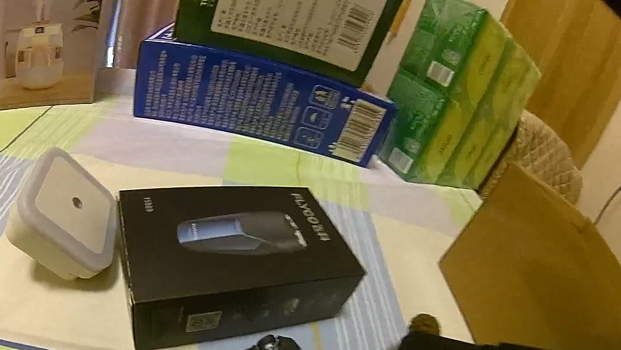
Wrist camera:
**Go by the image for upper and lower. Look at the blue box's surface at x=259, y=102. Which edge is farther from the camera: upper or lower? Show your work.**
Normal (right, down, forward): x=0.16, y=0.52, z=-0.84
Result: lower

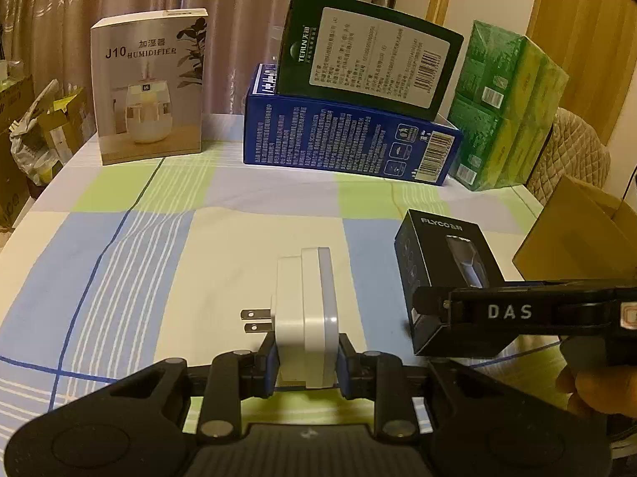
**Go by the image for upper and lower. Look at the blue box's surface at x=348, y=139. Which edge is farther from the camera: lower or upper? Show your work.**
Normal (right, down, forward): x=0.13, y=0.65, z=-0.75
Result: lower

